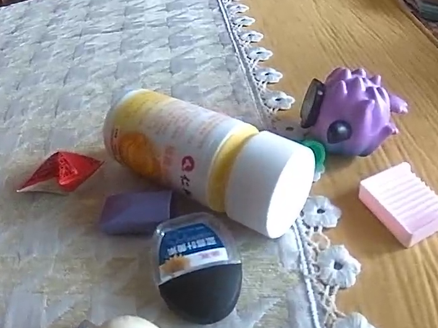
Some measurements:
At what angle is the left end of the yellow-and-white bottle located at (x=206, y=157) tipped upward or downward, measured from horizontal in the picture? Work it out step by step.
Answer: Ends: left (x=108, y=110); right (x=302, y=208)
Result: 27 degrees up.
